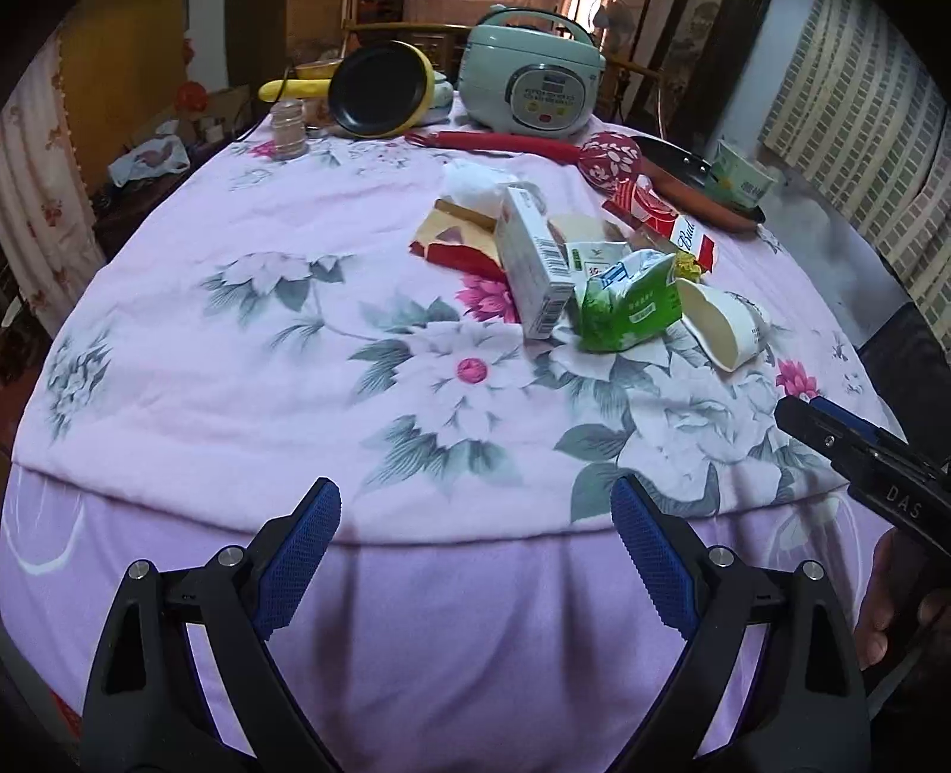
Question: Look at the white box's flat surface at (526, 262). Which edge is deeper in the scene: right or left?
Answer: the left edge

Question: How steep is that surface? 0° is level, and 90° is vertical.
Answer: 87 deg

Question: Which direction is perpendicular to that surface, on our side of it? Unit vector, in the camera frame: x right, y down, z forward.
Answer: [-0.97, 0.05, -0.25]

